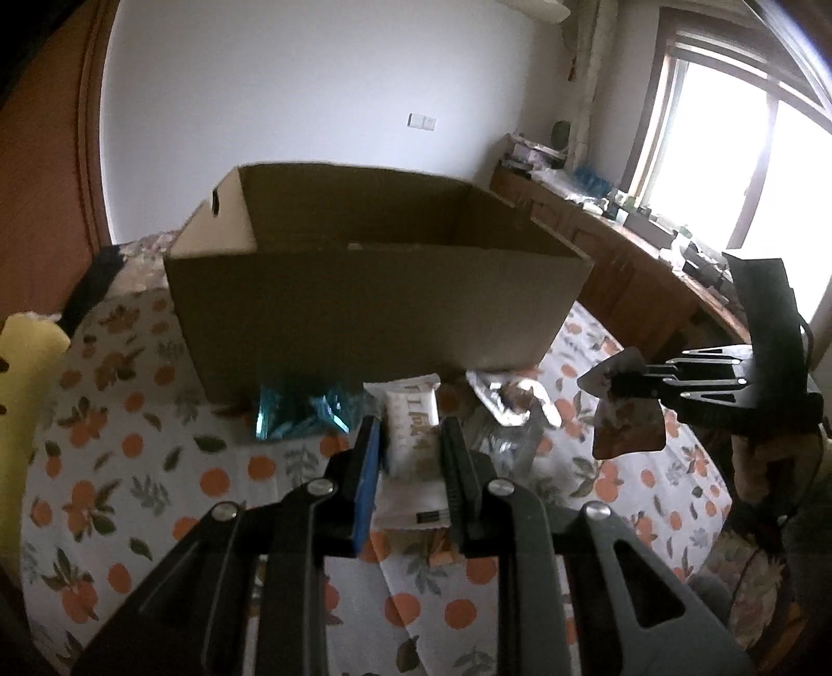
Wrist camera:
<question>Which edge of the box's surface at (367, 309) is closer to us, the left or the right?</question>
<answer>left</answer>
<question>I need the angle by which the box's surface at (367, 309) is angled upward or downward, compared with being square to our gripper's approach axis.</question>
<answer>down by 32°</answer>
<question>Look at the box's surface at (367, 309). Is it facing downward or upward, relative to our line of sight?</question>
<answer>down</answer>
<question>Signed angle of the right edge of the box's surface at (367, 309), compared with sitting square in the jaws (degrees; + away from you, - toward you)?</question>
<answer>18</answer>
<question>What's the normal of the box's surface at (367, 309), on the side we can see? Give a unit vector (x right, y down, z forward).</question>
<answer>[0.33, 0.68, -0.66]</answer>
